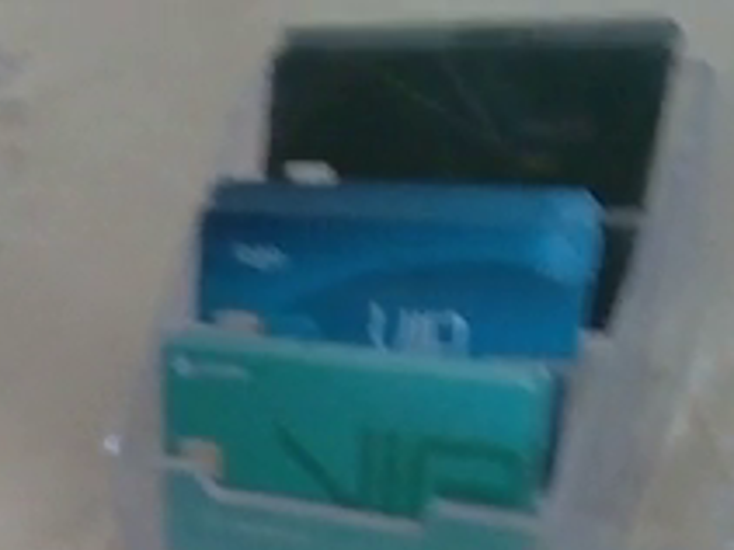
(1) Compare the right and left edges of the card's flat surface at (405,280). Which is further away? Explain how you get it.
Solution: Normal (right, down, forward): x=-0.37, y=0.01, z=-0.93
Result: left
